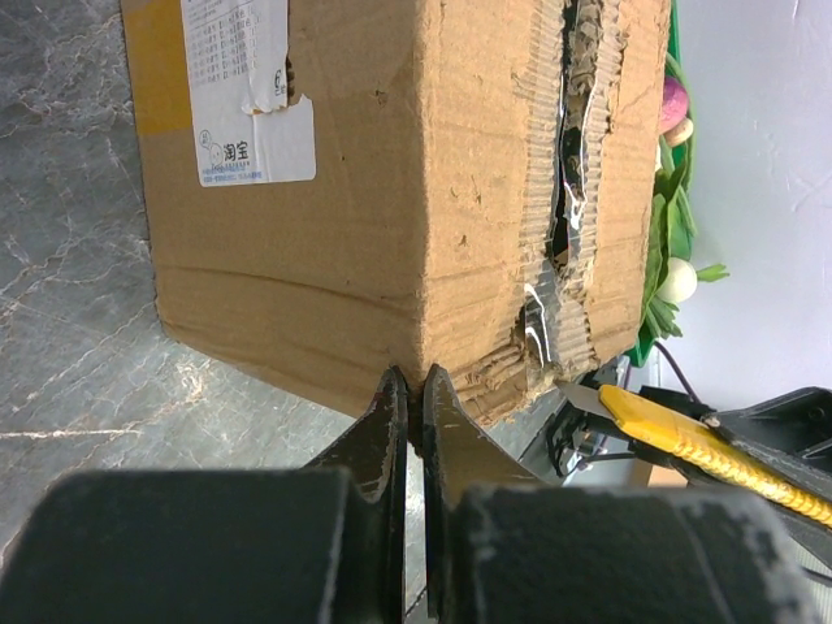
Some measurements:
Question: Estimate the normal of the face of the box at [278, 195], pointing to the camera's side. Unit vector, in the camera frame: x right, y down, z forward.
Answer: (-0.67, 0.19, -0.71)

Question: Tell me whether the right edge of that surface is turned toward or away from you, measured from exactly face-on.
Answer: toward

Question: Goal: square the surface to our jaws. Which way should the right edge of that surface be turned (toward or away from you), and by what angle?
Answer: turn it away from me by 42 degrees

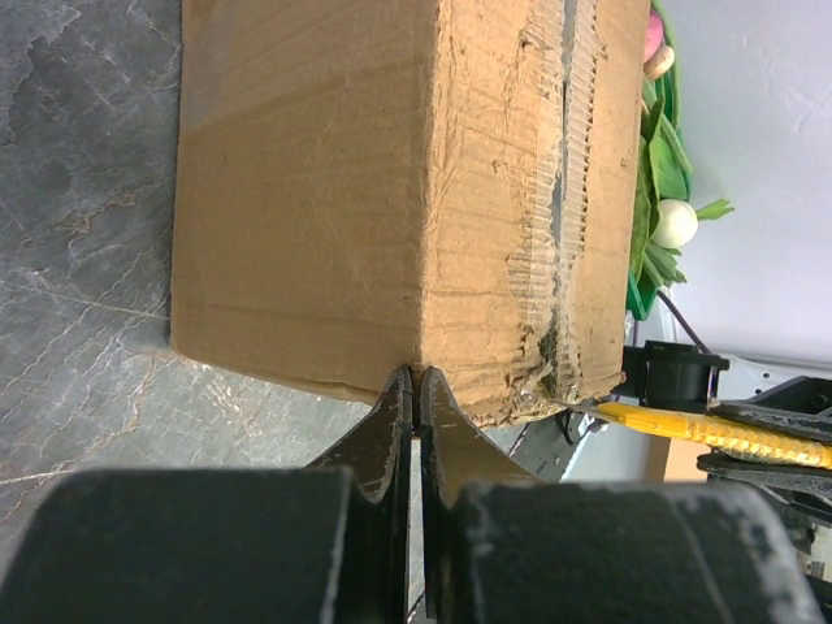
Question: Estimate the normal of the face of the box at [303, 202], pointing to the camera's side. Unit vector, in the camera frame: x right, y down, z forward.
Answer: (-0.68, 0.00, -0.73)

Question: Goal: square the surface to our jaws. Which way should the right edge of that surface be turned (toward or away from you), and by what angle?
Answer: turn it away from me by 42 degrees

